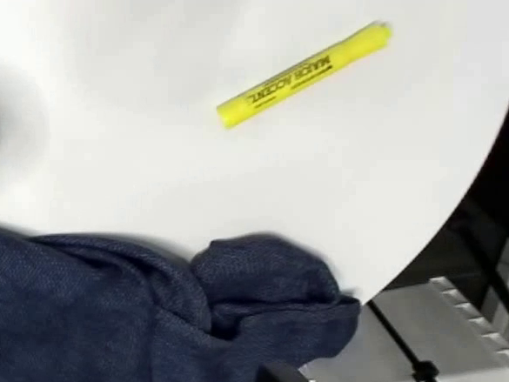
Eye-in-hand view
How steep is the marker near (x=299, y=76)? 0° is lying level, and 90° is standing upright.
0°

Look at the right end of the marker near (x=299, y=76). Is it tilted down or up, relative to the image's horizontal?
Up

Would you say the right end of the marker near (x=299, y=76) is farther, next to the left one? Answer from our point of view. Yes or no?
Yes

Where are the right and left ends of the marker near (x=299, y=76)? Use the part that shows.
(x=390, y=27) and (x=220, y=119)

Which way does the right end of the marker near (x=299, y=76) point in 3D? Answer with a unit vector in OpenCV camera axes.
x=0.89, y=-0.44, z=0.09

